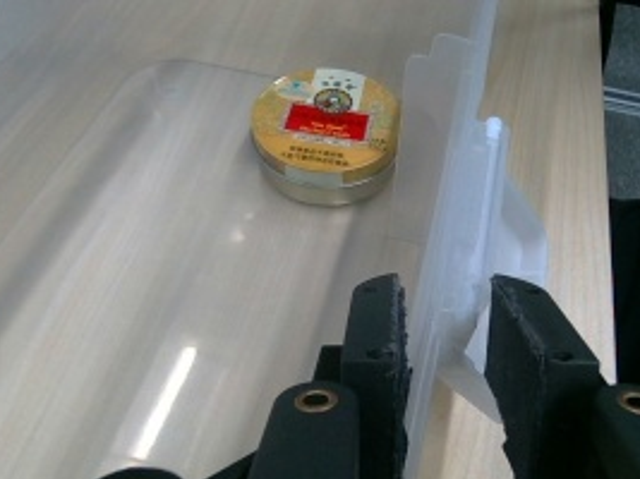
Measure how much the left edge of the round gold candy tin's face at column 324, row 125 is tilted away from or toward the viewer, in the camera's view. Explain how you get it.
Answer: Normal (right, down, forward): (-0.03, -0.57, -0.82)
Result: Away by 1 degree
